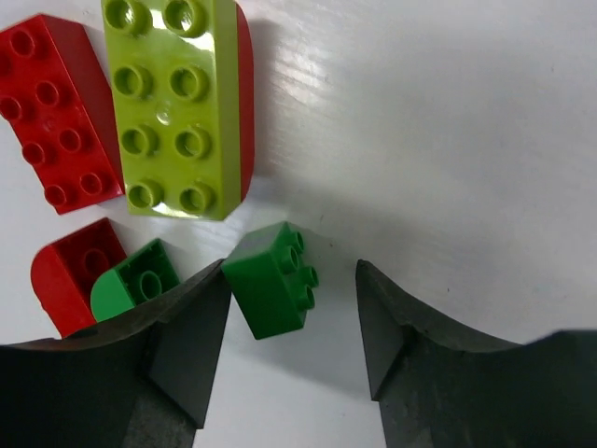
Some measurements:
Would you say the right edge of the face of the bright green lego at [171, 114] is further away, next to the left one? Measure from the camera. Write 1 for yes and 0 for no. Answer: 0
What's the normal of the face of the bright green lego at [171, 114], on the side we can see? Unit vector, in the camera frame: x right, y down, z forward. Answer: [-0.15, 0.32, -0.94]
